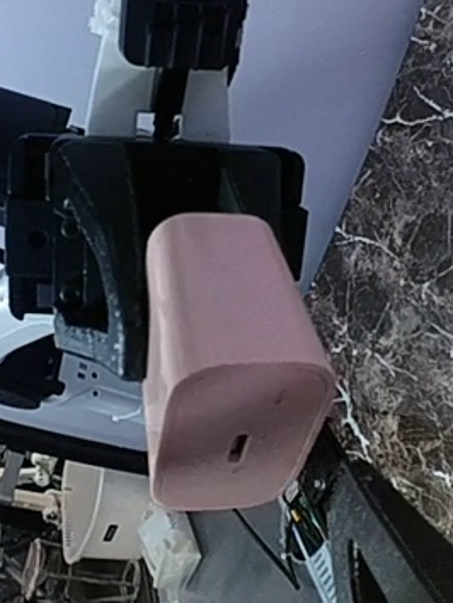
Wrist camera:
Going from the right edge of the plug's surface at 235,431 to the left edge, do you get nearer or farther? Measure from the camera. Nearer.
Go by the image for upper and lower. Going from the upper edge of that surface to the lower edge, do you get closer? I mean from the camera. No.
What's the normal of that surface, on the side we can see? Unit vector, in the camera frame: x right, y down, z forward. x=0.14, y=0.63, z=-0.76
